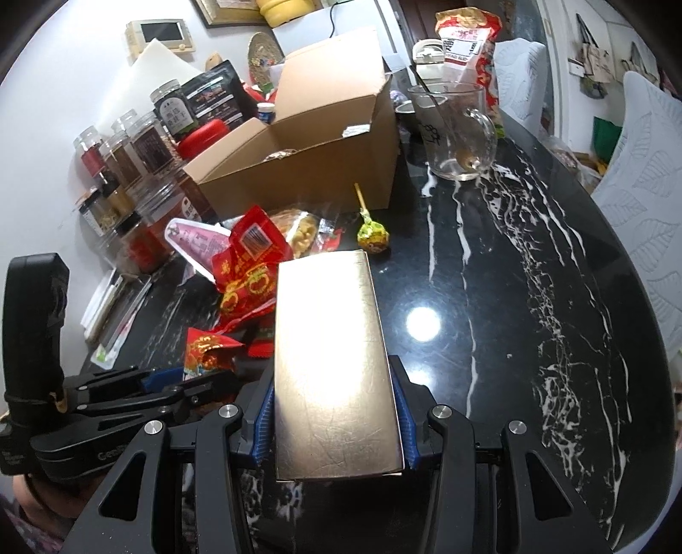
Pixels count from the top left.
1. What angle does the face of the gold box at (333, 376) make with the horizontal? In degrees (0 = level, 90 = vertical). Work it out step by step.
Normal (right, down, forward): (-0.12, -0.61, -0.79)
Up: (-0.30, -0.66, -0.69)
Result: 12°
